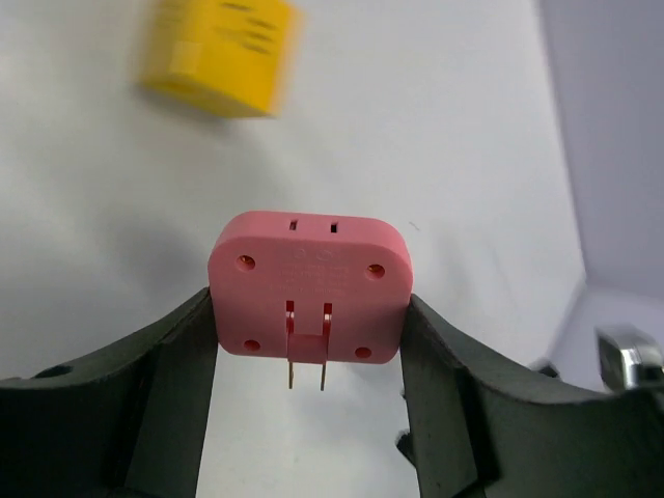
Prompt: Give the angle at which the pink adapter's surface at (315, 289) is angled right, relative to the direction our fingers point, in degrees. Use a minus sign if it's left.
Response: -1

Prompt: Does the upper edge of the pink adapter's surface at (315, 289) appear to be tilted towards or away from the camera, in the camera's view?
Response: Towards the camera

